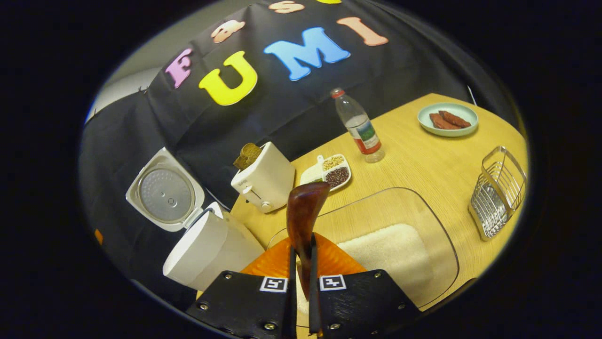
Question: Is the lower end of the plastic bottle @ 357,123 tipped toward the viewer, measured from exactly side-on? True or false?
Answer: False.

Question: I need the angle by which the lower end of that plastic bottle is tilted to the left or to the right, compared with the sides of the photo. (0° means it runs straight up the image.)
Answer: 32° to the right.

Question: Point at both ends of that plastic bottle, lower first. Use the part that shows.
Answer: 377,159 and 334,89

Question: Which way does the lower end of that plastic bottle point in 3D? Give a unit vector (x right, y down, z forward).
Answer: x=0.57, y=0.75, z=0.33

